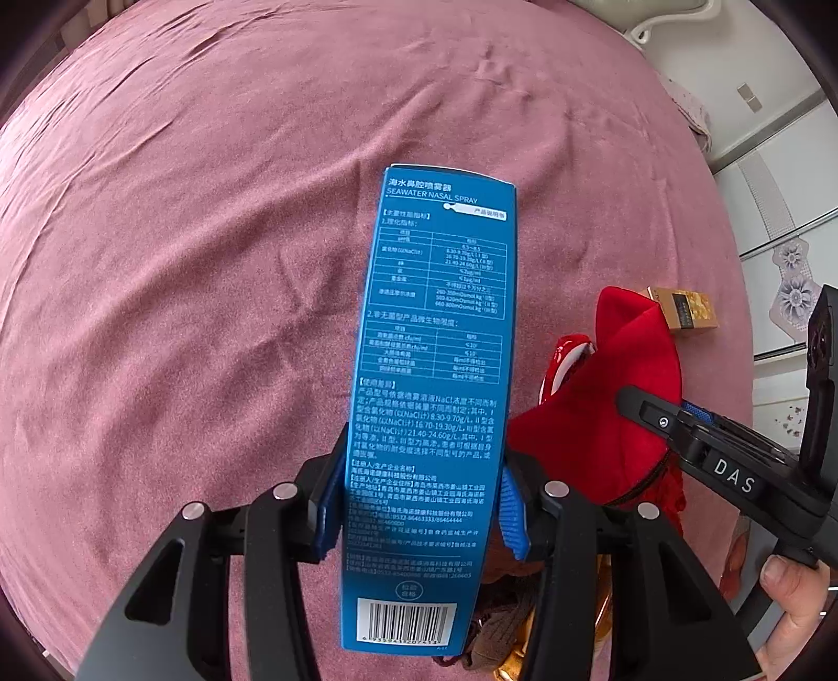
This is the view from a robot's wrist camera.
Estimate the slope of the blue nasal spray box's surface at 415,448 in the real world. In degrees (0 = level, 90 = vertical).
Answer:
11 degrees
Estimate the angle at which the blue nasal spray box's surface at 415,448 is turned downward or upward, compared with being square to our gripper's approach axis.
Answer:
upward by 21 degrees
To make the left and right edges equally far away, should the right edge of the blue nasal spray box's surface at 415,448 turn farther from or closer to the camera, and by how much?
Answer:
turn it closer to the camera by 4 degrees
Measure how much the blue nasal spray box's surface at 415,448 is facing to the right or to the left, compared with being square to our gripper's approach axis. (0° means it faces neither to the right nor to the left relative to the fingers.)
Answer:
to the right by 5 degrees
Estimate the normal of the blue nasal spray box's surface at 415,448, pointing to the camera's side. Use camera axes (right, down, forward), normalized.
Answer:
(0.08, -0.13, -0.99)
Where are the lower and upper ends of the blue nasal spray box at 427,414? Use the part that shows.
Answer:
406,656 and 443,167
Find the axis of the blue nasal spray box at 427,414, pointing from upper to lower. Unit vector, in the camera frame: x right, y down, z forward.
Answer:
(-0.07, 0.99, -0.13)
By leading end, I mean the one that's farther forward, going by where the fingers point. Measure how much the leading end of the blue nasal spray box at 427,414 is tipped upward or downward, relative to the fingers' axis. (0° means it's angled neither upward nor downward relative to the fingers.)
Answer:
upward by 69 degrees
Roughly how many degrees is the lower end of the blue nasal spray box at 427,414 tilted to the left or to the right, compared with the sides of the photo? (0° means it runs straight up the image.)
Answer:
to the left by 4 degrees
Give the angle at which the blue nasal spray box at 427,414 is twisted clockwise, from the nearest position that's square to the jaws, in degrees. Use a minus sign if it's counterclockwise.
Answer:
4
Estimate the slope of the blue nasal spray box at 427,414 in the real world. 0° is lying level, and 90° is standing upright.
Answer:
6 degrees
